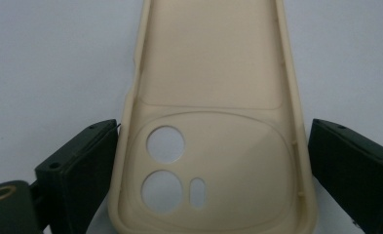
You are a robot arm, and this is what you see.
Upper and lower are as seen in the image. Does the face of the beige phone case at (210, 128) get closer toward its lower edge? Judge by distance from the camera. yep
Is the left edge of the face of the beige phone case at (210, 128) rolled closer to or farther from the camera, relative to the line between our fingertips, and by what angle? 0°
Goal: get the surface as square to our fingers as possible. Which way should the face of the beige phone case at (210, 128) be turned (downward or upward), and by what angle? turn it down by 38°
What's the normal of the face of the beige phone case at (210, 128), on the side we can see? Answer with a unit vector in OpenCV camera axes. [-0.01, -0.35, -0.94]
